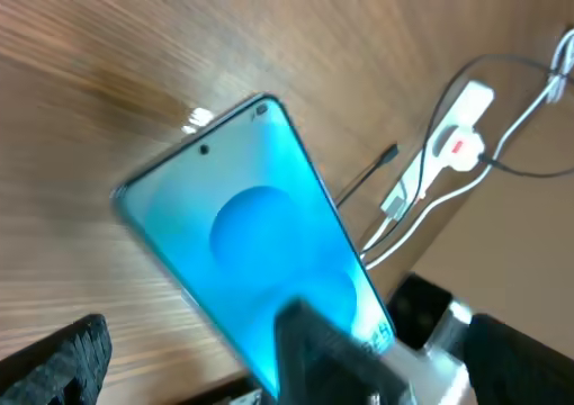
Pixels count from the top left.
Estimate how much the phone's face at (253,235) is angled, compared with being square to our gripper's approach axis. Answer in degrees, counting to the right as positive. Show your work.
Normal (right, down, forward): x=0.49, y=0.21, z=-0.84
Fingers: x=0.01, y=-0.44, z=0.90
Result: 31
